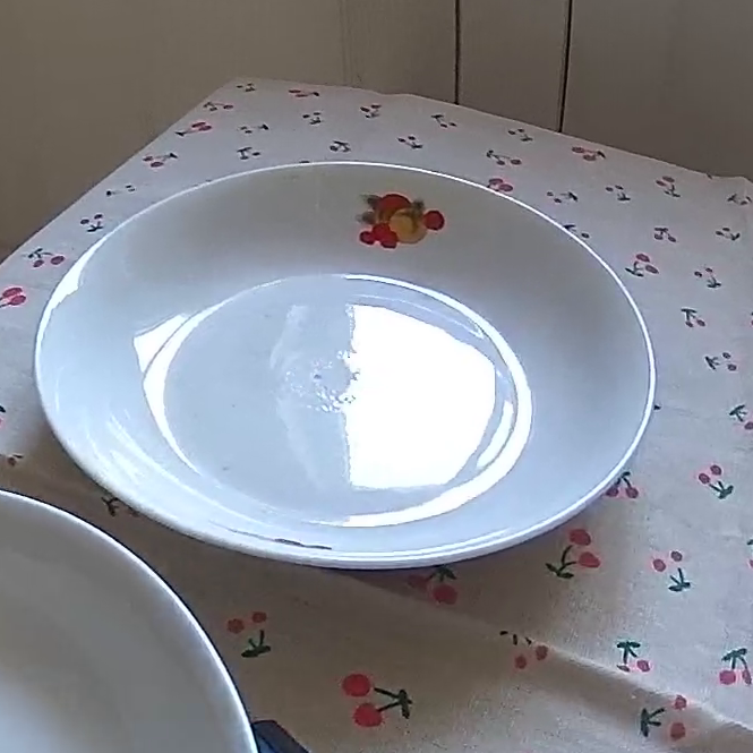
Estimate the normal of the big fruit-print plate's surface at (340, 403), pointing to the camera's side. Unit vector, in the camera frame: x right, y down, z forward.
(0.05, -0.75, -0.66)
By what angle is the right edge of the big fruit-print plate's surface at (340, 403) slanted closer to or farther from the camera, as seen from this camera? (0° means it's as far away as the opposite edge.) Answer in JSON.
{"direction": "farther", "degrees": 2}
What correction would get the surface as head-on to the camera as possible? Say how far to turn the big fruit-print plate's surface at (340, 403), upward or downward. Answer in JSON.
{"turn": "down", "degrees": 47}
